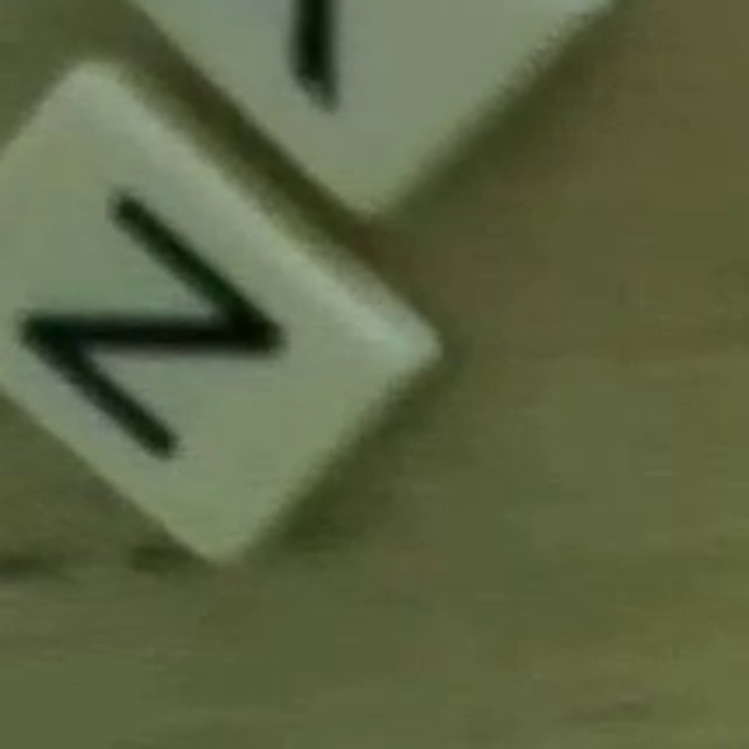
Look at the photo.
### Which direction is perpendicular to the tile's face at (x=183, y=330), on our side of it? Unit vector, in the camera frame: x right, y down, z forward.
[-0.52, 0.23, -0.82]

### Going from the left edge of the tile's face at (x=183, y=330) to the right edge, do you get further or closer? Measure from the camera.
closer

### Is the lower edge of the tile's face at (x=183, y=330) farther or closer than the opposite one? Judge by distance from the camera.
farther

